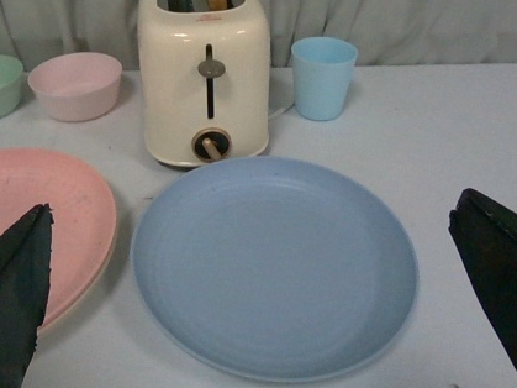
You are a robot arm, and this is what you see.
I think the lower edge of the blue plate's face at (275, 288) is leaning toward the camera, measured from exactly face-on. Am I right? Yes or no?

yes

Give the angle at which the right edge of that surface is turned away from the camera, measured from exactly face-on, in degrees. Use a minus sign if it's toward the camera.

5

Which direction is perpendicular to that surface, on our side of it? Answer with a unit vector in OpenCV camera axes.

(0.04, -0.75, -0.66)

